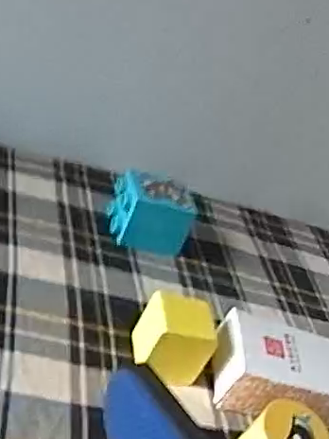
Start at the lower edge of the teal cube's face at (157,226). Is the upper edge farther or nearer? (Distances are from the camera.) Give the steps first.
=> Normal (right, down, forward): x=0.23, y=0.50, z=-0.83
Result: nearer
